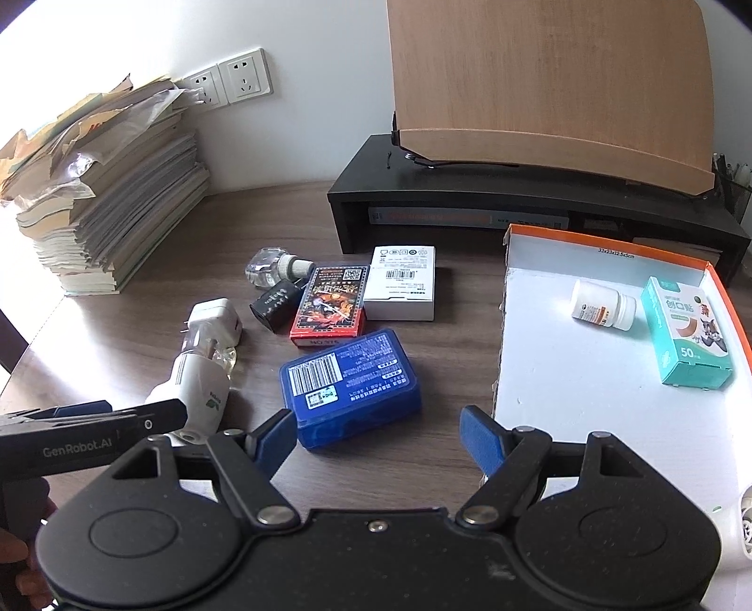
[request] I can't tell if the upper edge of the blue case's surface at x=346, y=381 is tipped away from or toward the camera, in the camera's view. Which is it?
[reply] away from the camera
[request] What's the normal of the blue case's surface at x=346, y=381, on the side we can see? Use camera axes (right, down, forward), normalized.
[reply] x=-0.15, y=-0.69, z=-0.71
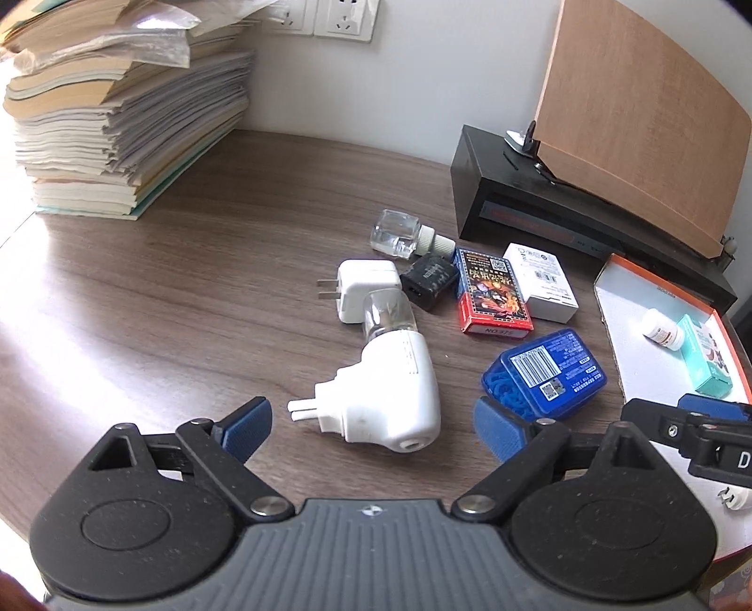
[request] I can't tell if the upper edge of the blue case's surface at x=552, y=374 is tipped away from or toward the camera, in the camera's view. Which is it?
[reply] away from the camera
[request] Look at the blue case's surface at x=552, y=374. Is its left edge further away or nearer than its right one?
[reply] nearer
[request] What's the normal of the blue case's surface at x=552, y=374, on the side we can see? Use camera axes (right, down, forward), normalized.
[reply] x=0.16, y=-0.66, z=-0.73
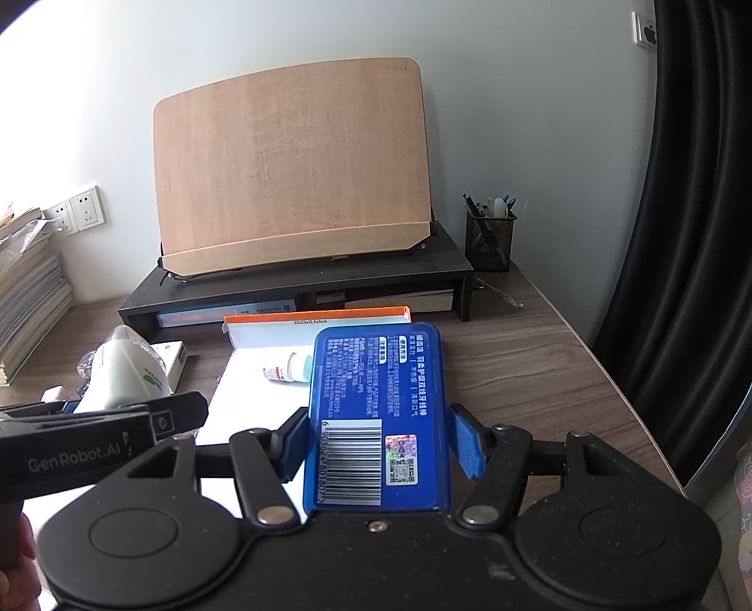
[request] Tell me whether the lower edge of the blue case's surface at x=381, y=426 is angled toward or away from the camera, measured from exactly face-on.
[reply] toward the camera
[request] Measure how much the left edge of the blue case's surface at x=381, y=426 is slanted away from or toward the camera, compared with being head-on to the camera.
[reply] away from the camera by 5 degrees
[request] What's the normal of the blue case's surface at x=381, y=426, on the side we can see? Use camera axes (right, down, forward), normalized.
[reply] x=-0.10, y=-0.59, z=-0.80
